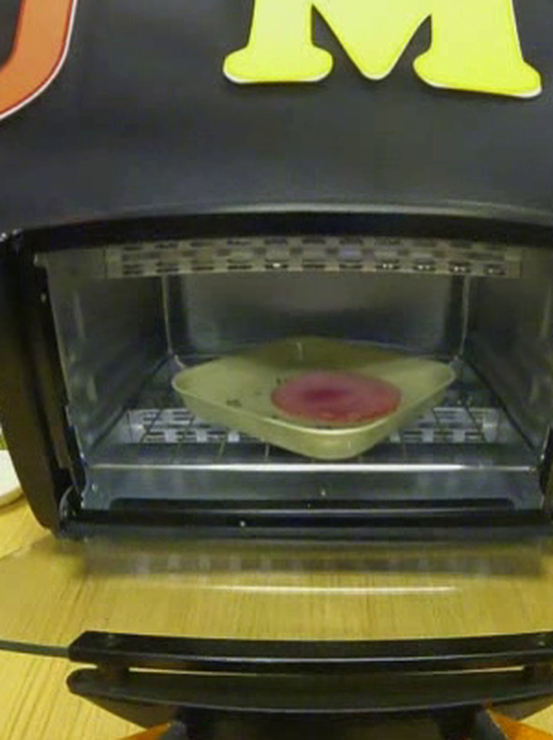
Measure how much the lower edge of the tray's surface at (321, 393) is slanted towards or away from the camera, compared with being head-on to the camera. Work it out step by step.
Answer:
Normal (right, down, forward): (-0.05, -0.90, -0.43)
Result: 62 degrees towards the camera
